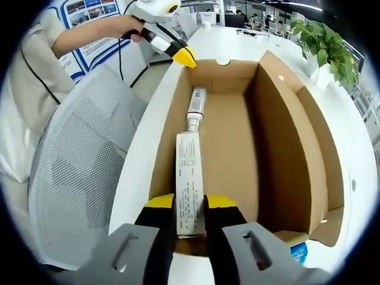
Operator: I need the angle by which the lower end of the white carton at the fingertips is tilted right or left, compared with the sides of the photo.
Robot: 0°
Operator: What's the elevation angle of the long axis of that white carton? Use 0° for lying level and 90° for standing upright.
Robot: 1°
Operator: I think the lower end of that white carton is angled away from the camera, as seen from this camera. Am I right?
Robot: no
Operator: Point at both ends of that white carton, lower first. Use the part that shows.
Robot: (x=189, y=235) and (x=188, y=132)
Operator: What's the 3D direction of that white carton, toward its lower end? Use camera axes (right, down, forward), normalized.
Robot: [0.01, 0.85, -0.53]
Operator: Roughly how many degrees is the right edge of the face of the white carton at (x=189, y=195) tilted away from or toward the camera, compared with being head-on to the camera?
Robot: 7° toward
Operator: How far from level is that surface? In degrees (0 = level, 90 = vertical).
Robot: 2°
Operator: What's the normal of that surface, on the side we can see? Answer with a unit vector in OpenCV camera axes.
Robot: [-0.12, -0.53, -0.84]
